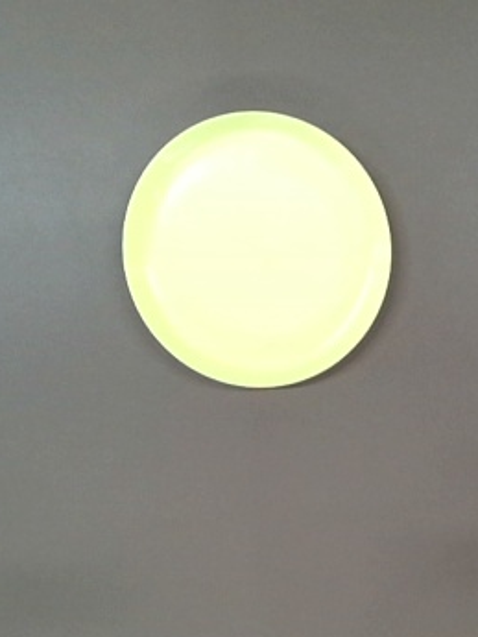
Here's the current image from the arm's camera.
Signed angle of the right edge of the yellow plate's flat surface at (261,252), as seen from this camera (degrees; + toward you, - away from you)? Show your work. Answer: Normal (right, down, forward): x=-0.15, y=0.06, z=-0.99
Result: 7
